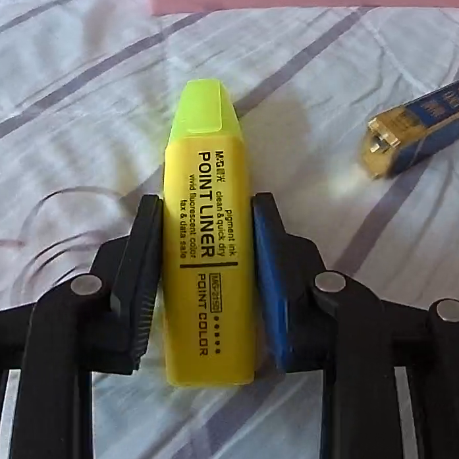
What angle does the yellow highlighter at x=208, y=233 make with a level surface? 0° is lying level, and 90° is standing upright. 10 degrees.
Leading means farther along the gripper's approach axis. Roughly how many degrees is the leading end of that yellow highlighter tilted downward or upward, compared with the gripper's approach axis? 37 degrees upward.
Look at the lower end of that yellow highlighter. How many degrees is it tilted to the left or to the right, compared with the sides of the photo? 3 degrees to the right.
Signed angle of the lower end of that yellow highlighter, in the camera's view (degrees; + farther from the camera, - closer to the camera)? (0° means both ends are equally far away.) -22
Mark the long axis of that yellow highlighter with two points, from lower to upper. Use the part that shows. x=215, y=385 and x=200, y=79
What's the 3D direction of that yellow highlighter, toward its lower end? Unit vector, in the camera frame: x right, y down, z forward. (0.07, 0.94, -0.33)
